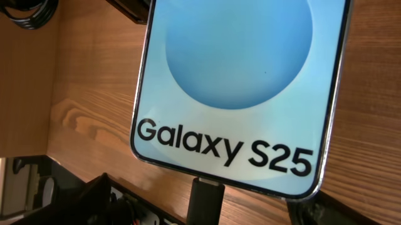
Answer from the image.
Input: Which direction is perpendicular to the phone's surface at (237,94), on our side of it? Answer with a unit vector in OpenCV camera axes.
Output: [-0.30, -0.06, -0.95]
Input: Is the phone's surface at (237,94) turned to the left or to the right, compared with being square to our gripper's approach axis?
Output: to the left
